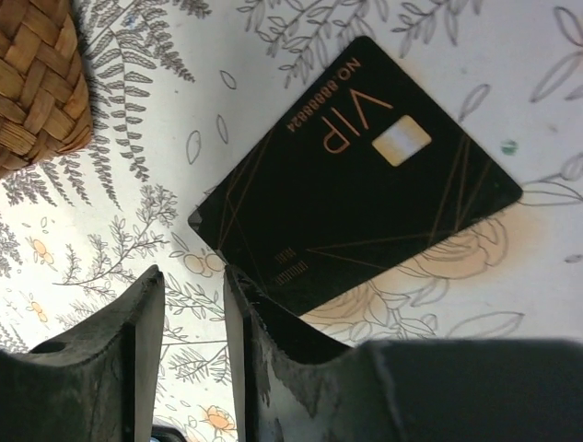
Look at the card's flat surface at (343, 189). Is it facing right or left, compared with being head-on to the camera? Left.
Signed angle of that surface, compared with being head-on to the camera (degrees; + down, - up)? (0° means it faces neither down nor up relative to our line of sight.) 23
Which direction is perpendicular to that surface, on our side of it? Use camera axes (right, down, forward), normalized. [-0.33, 0.45, -0.83]
